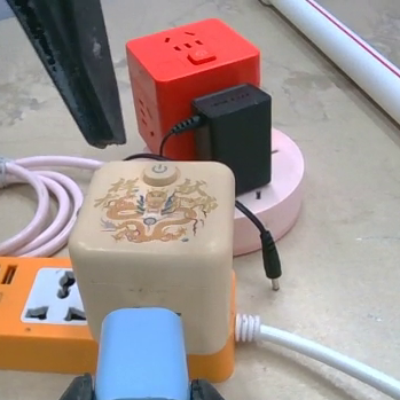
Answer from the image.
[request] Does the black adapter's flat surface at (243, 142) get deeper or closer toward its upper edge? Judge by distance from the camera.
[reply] Closer
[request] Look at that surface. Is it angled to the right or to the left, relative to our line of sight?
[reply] Right
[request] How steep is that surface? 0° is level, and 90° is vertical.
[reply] 85°
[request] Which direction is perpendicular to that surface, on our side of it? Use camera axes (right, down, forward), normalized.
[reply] (0.42, 0.49, -0.76)
